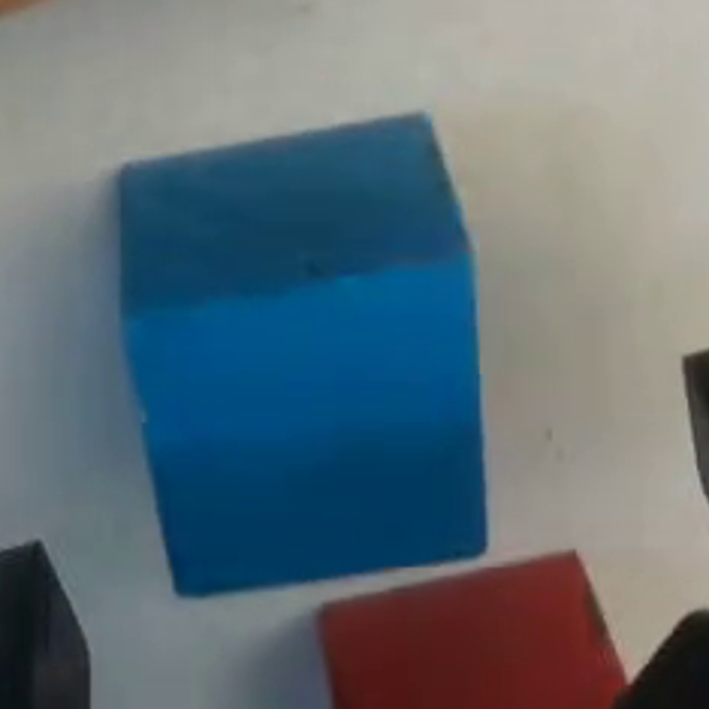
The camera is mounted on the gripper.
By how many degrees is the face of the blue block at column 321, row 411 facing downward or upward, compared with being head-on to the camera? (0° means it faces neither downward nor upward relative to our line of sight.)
Down by 32°.
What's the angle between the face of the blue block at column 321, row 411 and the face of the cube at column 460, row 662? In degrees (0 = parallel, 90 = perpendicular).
90°.
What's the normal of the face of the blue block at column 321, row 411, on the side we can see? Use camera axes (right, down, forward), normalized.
[0.09, 0.50, -0.86]
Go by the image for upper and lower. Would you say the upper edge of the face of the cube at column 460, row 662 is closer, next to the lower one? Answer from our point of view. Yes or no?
No.
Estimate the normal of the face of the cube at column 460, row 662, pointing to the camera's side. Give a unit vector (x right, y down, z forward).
[-0.15, -0.85, -0.51]
